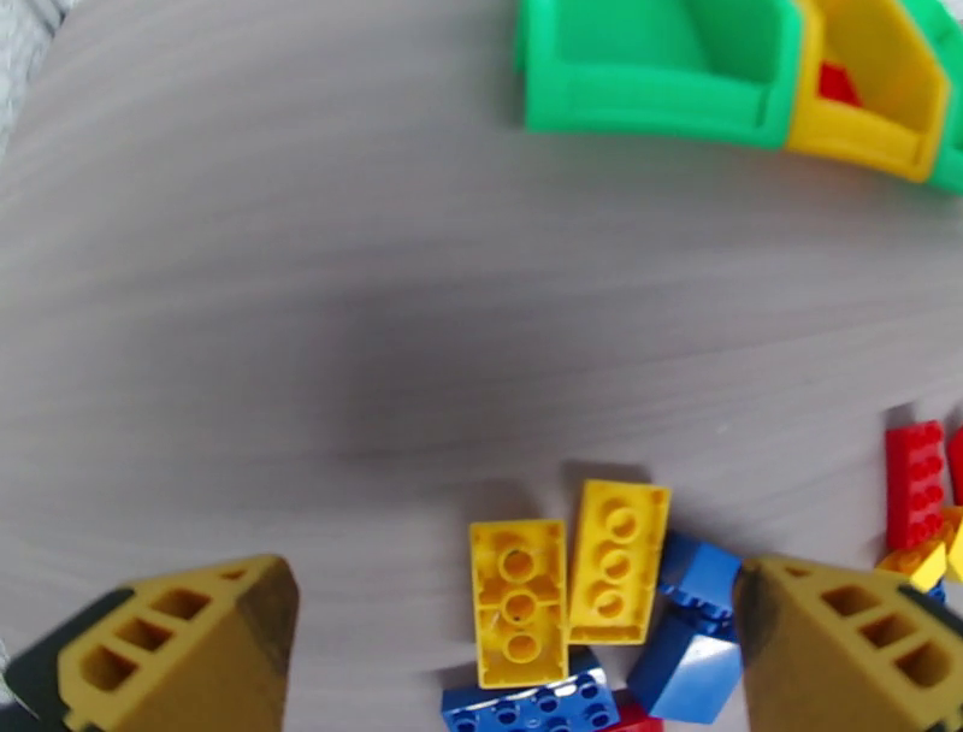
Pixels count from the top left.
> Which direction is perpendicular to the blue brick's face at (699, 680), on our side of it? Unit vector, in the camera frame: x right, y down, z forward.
[0.00, -0.15, -0.99]
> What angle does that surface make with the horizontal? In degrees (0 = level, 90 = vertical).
1°
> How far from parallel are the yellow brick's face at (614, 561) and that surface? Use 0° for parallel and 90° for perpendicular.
2°
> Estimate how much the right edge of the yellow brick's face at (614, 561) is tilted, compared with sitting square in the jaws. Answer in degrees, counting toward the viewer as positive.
0
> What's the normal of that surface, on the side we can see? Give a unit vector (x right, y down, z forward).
[-0.04, -0.16, -0.99]
